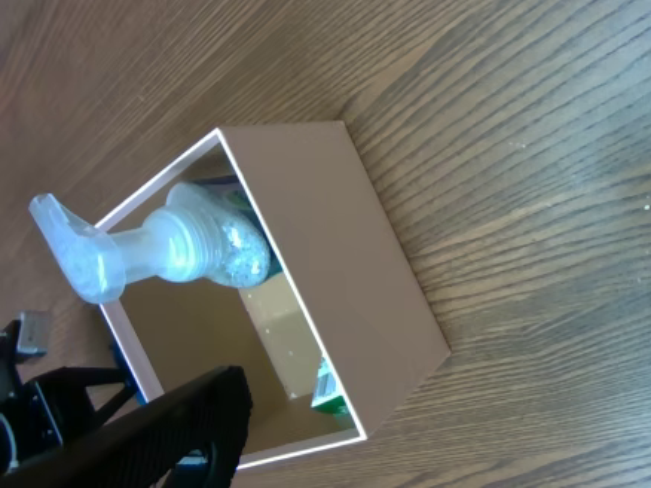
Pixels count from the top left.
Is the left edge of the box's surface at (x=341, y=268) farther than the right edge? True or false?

false

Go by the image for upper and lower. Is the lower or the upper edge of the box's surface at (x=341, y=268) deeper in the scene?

upper

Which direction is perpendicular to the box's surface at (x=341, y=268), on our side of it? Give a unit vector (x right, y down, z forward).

x=0.65, y=-0.35, z=-0.68

